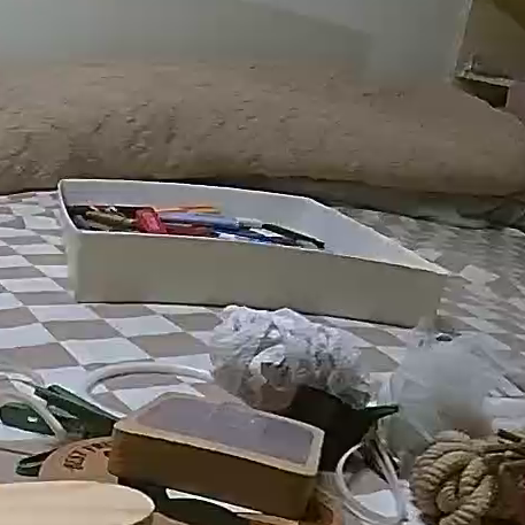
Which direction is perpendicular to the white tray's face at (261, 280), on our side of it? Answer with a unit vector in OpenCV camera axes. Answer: x=0.27, y=0.24, z=-0.93
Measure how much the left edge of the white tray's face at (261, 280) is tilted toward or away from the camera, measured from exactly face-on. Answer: 16° toward
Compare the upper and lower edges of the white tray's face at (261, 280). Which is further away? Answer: lower
